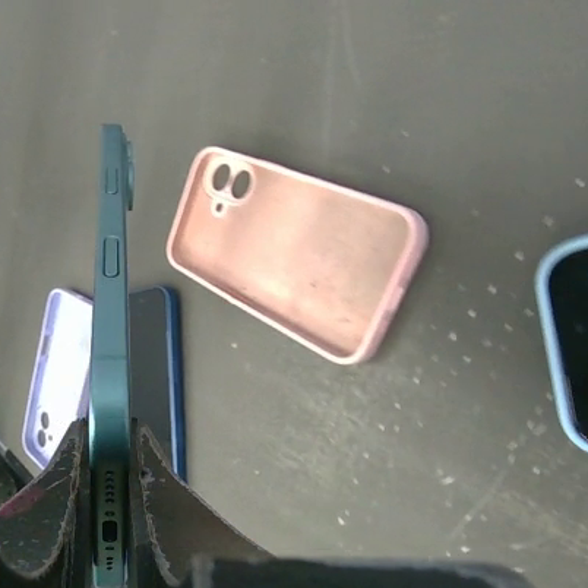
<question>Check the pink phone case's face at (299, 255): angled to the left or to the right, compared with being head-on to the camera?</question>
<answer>to the left</answer>
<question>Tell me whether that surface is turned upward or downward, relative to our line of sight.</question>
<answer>upward</answer>
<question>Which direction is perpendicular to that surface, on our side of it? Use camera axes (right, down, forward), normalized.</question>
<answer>[-0.60, -0.09, -0.79]</answer>
